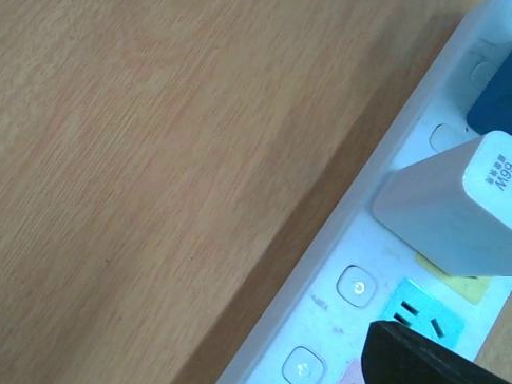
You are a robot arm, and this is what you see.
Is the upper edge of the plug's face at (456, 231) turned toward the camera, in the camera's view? yep
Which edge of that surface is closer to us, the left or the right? right
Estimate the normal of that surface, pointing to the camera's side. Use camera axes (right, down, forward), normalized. x=-0.57, y=0.75, z=-0.34
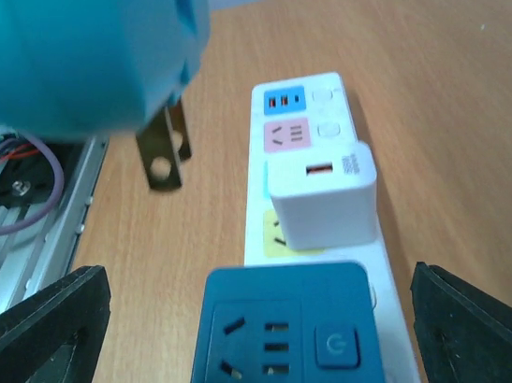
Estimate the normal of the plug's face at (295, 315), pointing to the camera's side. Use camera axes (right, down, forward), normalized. x=-0.19, y=-0.63, z=-0.75
